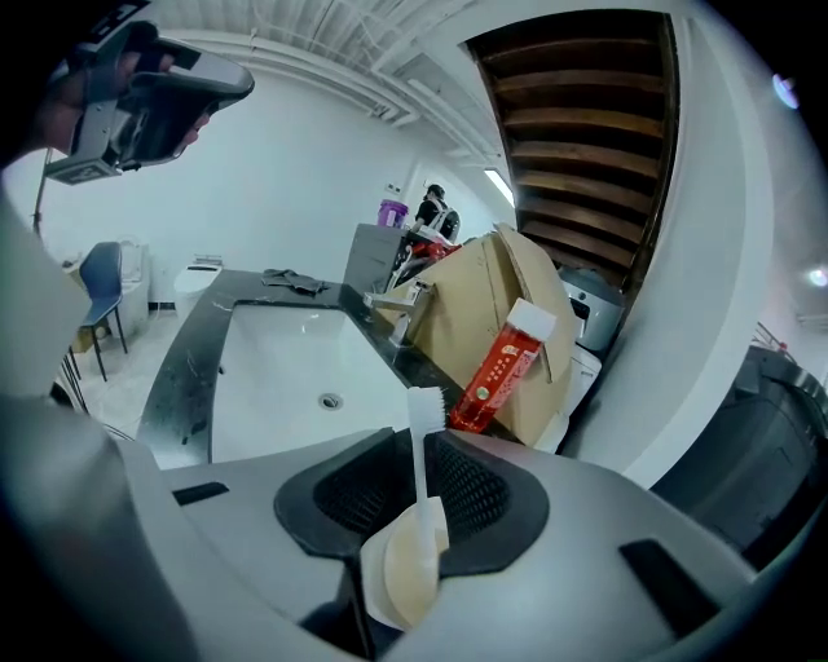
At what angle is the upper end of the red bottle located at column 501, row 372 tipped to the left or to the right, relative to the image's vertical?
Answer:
Right by 33°.
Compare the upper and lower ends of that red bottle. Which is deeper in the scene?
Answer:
Lower.
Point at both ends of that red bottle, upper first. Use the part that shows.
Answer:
column 539, row 308 and column 458, row 433
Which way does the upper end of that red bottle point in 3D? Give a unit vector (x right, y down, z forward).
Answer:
[0.35, -0.86, -0.36]
